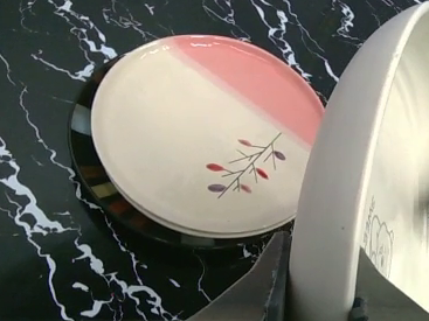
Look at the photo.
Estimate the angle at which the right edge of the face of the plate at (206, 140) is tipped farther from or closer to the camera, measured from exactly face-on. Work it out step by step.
Normal (right, down, forward): x=0.19, y=-0.50, z=-0.85
Result: Farther from the camera by 12°

